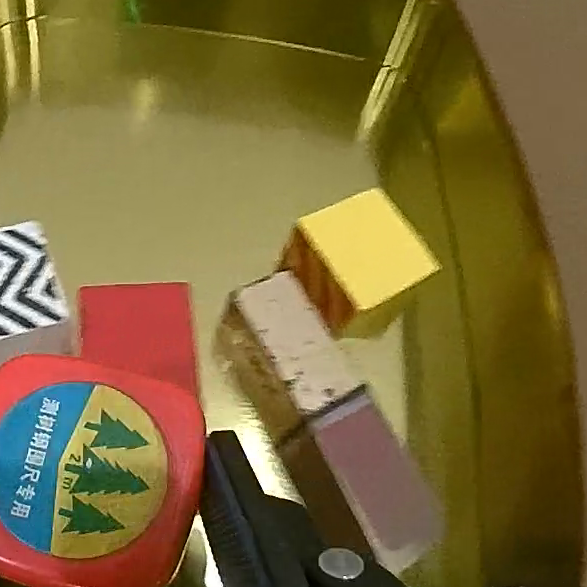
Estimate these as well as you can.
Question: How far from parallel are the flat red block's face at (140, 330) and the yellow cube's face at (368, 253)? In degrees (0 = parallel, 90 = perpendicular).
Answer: 1 deg

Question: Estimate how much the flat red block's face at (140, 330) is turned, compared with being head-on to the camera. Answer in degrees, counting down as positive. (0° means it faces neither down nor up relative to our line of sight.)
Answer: -25

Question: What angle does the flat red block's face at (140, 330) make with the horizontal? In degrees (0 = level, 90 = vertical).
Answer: 2 deg

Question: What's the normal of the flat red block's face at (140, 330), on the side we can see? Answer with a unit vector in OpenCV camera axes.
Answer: x=0.26, y=-0.47, z=-0.84

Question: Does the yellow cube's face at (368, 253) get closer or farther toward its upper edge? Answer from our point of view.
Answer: Farther

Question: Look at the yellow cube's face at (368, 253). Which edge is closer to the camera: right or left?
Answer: The left edge

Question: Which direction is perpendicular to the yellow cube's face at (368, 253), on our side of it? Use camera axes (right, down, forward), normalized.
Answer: x=0.25, y=-0.45, z=-0.86

